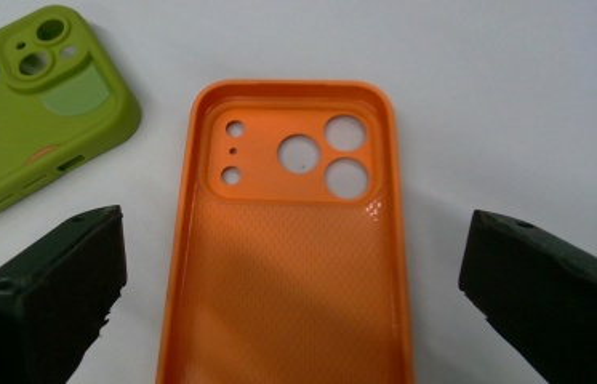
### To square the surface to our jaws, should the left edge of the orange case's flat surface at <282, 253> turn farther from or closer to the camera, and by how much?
Turn it closer to the camera by 5 degrees

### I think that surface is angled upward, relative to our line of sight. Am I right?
Yes

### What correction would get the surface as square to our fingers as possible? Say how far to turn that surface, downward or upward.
Turn it downward by 37 degrees

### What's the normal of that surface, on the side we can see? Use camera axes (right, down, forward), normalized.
[0.02, -0.33, -0.94]

